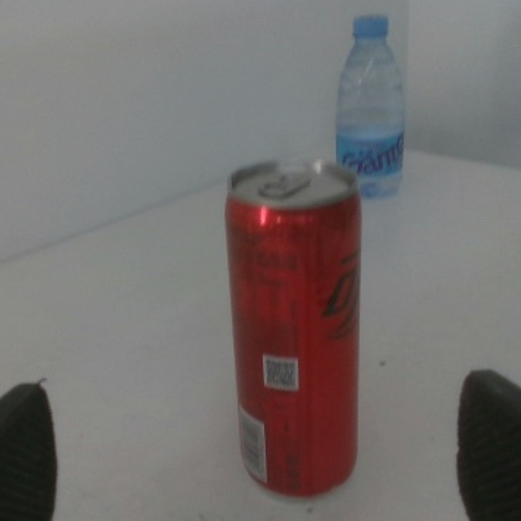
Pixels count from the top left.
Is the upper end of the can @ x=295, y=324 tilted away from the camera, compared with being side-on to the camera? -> No.
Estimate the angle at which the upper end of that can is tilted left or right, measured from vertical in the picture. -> Left by 2°.
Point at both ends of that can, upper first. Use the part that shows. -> x=291, y=162 and x=300, y=495
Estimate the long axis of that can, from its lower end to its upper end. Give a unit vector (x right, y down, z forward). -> x=-0.05, y=-0.87, z=-0.48
